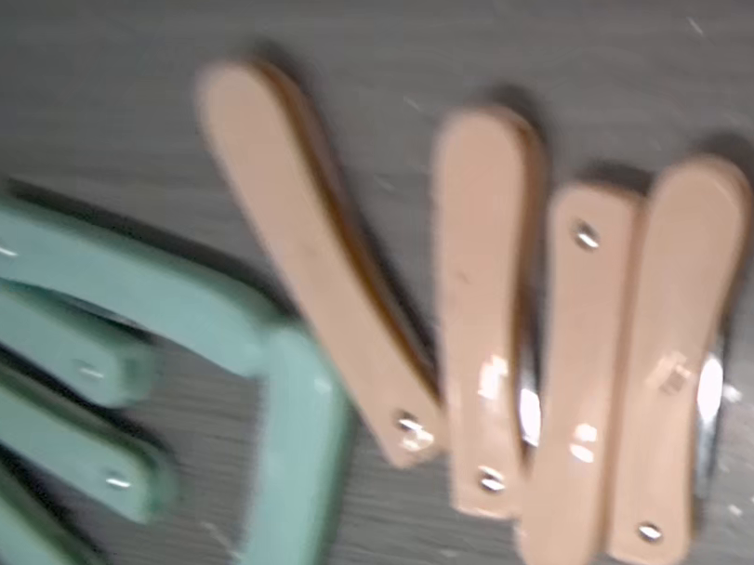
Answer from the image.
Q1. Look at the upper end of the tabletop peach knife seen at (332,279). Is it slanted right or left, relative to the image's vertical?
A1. left

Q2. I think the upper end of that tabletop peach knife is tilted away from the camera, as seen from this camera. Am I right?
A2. yep

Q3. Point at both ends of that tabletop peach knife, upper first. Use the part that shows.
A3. (221,62) and (426,460)

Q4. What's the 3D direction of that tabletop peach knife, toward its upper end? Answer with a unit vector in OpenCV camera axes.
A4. (-0.39, -0.91, 0.14)

